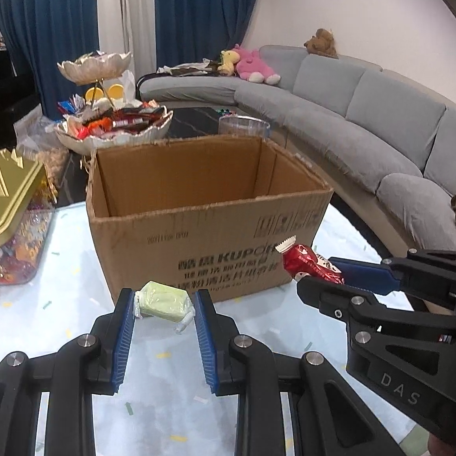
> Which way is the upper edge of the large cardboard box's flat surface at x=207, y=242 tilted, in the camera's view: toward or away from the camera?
toward
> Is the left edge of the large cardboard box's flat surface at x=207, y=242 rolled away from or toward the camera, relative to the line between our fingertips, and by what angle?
toward by 11 deg
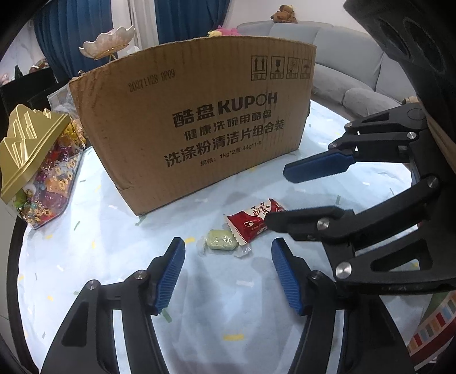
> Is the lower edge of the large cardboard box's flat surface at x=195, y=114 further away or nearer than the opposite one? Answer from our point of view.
further away
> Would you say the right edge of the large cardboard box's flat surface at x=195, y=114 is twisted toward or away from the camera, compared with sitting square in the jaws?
away
